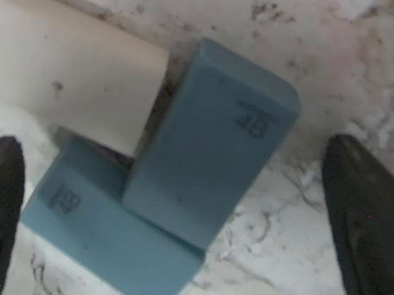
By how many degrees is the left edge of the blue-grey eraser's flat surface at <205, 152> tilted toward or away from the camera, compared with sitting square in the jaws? 10° away
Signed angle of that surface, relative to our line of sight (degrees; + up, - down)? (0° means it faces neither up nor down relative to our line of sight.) -42
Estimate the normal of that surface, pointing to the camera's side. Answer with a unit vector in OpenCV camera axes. (-0.11, 0.65, -0.75)
